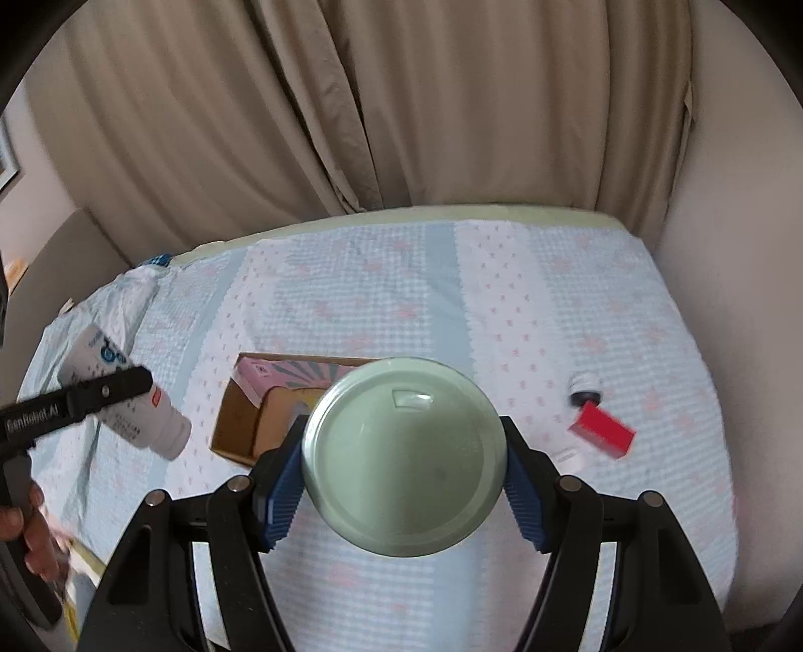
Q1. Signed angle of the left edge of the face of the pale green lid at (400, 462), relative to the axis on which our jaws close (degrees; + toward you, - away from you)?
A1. -1

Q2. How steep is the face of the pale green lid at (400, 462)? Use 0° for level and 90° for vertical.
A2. 17°

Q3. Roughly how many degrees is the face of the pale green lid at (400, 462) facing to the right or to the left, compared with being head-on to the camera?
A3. left by 1°

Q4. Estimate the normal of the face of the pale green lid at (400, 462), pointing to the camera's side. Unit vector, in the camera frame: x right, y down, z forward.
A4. x=-0.01, y=-0.35, z=-0.94

